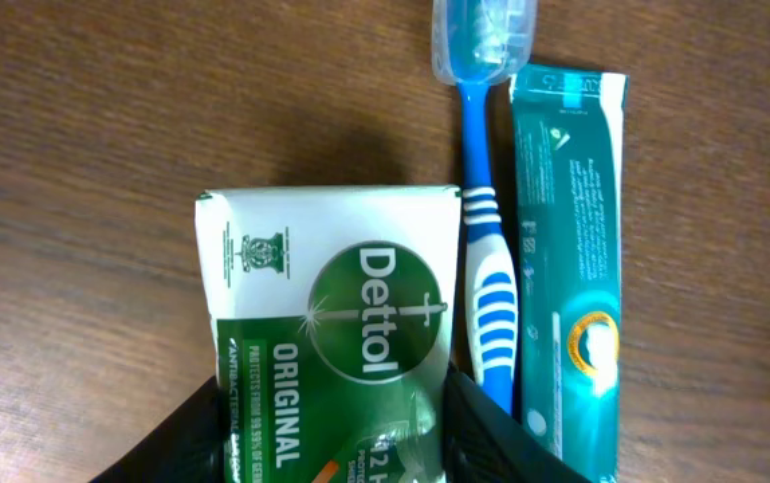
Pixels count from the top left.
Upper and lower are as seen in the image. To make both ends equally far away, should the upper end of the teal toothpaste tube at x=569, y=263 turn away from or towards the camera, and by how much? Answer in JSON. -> {"turn": "towards", "degrees": 2}
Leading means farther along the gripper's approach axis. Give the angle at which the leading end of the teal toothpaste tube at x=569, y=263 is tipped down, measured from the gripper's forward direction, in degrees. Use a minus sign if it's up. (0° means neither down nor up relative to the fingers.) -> -60
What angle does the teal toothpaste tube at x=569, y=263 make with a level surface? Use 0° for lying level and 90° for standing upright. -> 6 degrees
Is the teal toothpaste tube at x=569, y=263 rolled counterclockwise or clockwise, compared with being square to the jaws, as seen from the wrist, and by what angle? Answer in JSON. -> {"direction": "clockwise", "degrees": 1}
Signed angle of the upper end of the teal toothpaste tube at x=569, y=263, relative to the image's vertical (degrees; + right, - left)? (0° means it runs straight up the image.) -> 0
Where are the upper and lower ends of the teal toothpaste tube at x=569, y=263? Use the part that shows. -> x=567, y=58 and x=568, y=476
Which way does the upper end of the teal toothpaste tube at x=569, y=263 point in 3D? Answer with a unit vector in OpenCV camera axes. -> [0.02, -1.00, 0.07]
